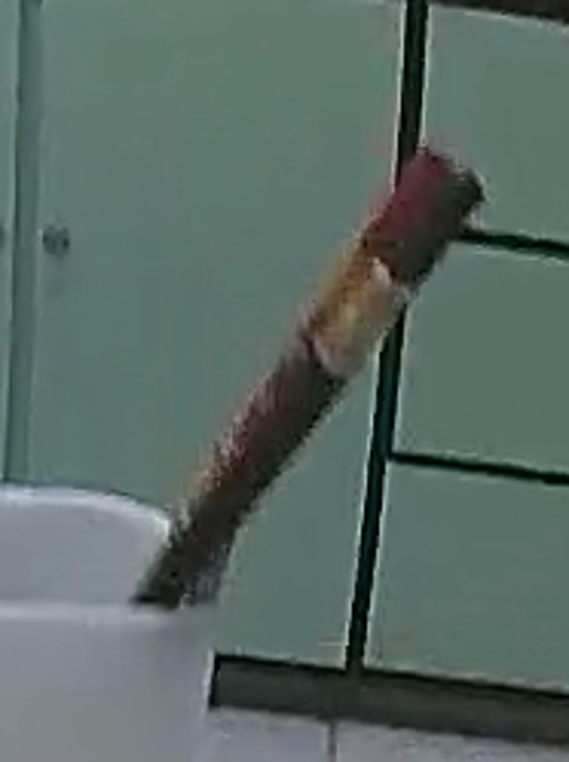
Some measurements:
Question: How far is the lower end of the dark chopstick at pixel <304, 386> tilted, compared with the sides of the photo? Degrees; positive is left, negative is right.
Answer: 35

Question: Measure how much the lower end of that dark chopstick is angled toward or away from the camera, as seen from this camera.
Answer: Away by 27°.

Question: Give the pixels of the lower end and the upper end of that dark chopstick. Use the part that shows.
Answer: <146, 611> and <458, 161>

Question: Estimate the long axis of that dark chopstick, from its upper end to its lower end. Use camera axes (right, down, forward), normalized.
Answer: (-0.51, 0.73, 0.45)

